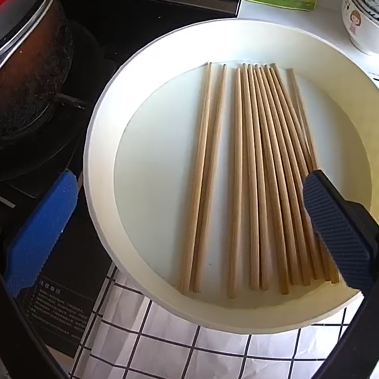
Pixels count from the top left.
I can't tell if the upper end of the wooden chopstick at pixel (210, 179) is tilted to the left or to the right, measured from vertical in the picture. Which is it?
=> To the right
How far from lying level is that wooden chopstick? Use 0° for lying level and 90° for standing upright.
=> 0 degrees
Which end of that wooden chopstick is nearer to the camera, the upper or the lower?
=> The lower end
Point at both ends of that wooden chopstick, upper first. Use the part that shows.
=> (224, 64) and (192, 291)
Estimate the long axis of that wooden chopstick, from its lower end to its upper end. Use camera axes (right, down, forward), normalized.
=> x=0.16, y=-0.95, z=0.27
